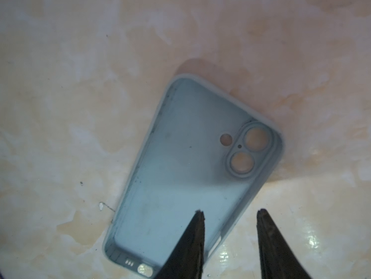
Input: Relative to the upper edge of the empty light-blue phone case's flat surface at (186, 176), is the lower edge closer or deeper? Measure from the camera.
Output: Deeper
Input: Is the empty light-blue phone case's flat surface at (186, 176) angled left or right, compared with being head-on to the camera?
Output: Left
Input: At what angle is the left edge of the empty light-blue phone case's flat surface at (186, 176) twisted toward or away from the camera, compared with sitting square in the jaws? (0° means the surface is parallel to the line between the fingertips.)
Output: 4 degrees away
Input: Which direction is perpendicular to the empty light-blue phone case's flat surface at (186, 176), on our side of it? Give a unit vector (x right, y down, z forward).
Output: x=-0.30, y=0.38, z=-0.88
